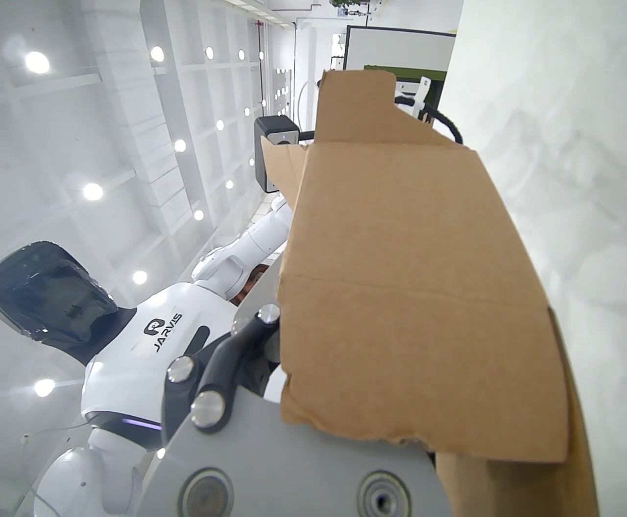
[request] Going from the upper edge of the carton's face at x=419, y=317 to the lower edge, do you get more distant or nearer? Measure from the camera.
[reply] nearer
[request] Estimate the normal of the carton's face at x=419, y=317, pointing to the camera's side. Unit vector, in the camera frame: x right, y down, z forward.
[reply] [0.02, -0.51, -0.86]
